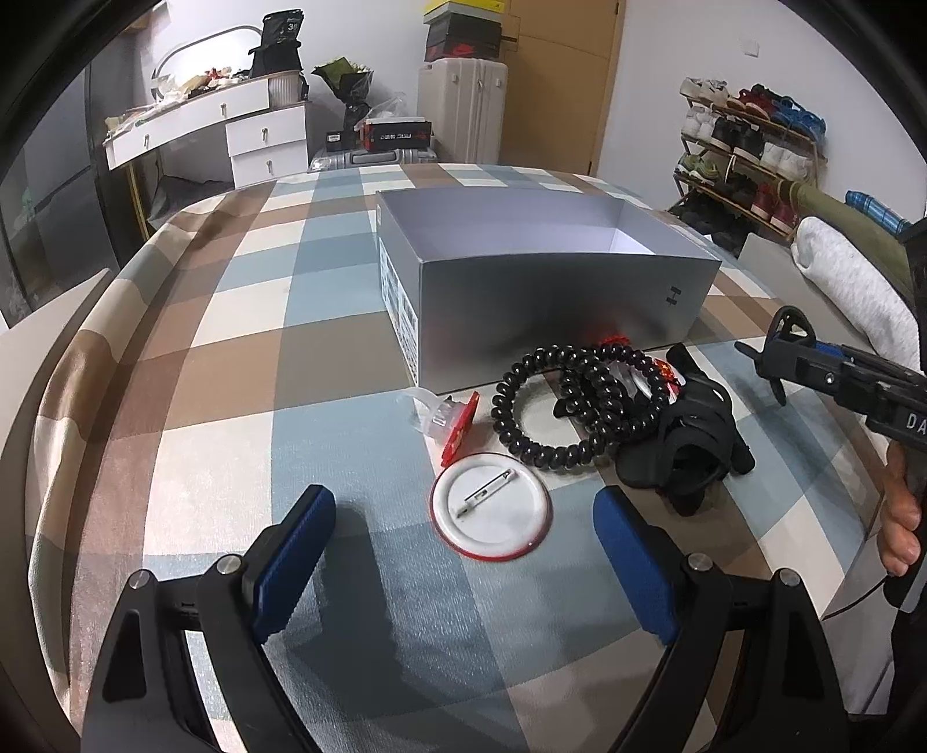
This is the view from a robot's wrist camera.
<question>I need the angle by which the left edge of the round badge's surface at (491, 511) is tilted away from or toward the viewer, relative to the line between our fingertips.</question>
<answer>5 degrees toward the viewer</answer>
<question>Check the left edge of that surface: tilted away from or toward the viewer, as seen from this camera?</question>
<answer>toward the viewer</answer>
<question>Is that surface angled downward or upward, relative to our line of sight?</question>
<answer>upward</answer>
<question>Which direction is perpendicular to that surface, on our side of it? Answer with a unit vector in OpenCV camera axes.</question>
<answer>x=0.11, y=-0.72, z=-0.68</answer>
